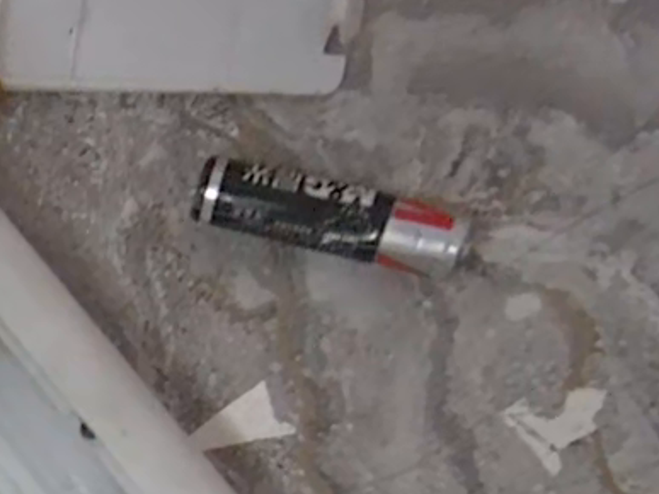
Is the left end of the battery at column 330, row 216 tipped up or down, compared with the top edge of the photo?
up

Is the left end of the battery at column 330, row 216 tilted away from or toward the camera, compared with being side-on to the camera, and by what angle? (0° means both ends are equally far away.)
0°

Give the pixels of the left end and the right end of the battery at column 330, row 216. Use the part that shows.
column 199, row 186 and column 470, row 248

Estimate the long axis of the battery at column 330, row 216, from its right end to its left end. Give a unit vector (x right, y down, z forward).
(-0.96, -0.29, -0.01)

